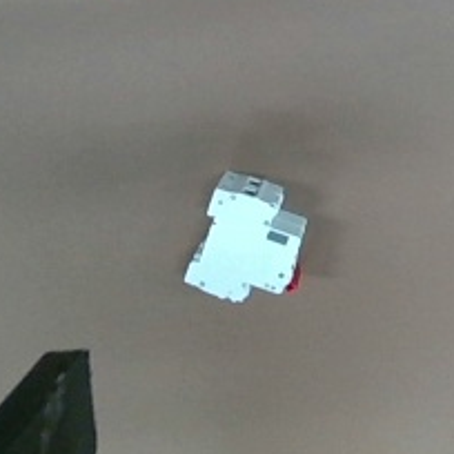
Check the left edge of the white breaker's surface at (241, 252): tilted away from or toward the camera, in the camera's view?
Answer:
away
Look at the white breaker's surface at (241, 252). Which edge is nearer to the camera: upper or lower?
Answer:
the upper edge
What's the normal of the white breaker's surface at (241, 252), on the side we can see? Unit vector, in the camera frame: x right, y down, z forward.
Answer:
[-0.20, 0.38, -0.90]
